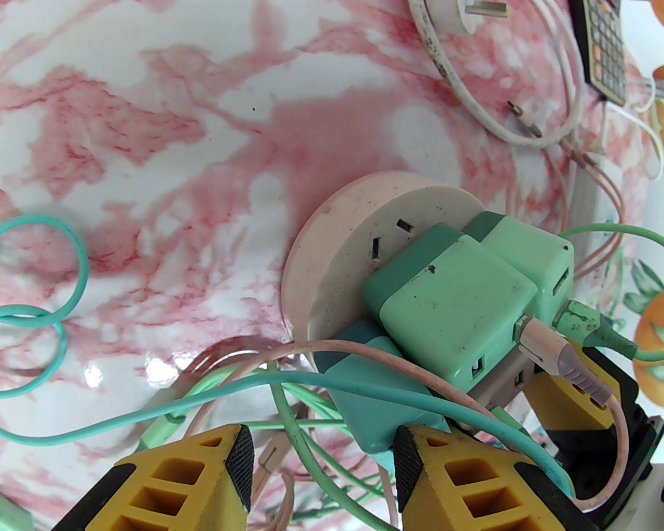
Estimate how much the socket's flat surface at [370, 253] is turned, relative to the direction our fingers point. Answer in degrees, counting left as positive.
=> -17
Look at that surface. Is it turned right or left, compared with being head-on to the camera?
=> Right
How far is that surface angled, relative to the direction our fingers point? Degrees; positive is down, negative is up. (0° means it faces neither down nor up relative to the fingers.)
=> -6
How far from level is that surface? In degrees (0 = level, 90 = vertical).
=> 7 deg
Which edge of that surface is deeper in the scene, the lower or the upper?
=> The lower edge
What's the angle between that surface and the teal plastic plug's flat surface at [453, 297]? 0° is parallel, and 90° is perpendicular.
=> 71 deg
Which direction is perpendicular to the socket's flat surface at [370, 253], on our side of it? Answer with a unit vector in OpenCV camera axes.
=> x=0.35, y=0.35, z=-0.87
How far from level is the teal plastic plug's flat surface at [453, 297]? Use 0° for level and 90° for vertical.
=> 74 deg
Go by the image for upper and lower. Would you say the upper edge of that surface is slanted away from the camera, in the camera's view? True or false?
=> True
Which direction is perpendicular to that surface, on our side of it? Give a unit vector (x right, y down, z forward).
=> x=-0.32, y=-0.60, z=-0.74
